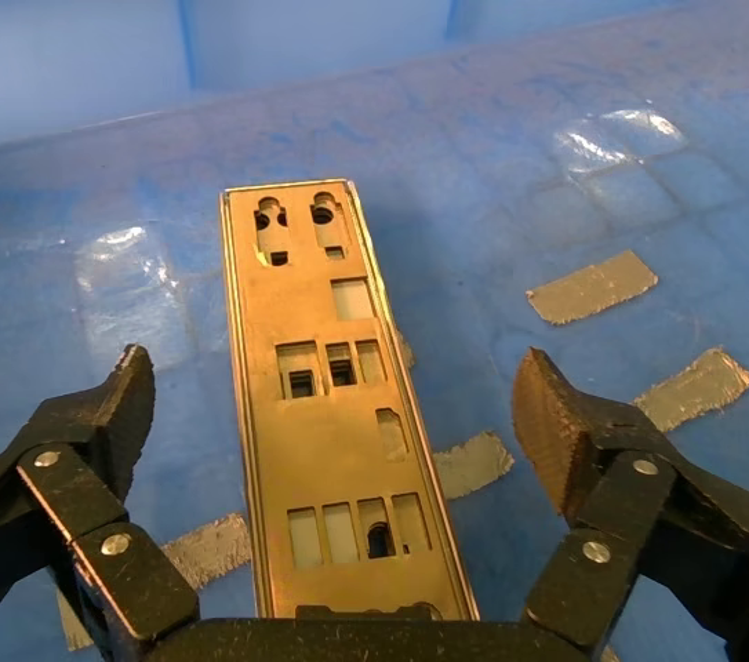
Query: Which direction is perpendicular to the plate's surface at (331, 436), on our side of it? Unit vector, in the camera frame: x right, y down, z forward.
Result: (0.07, -0.57, -0.82)
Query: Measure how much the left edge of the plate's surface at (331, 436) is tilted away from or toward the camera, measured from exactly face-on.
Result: 1 degree toward
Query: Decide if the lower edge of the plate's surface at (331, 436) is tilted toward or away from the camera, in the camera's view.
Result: Toward
